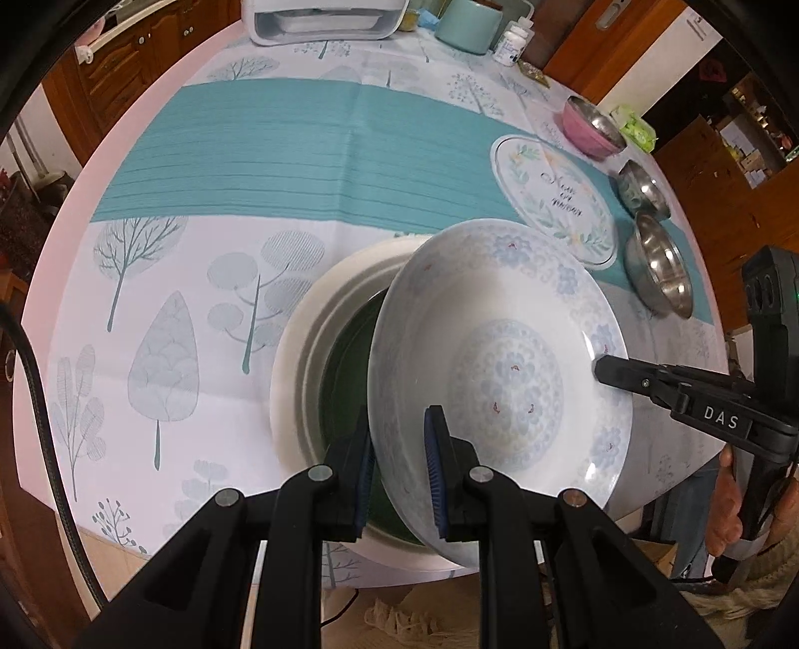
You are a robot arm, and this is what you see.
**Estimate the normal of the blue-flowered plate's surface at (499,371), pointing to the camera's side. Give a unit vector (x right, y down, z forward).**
x=0.34, y=-0.23, z=-0.91

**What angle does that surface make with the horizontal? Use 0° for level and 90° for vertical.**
6°.

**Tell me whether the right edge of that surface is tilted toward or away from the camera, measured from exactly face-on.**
Away from the camera.

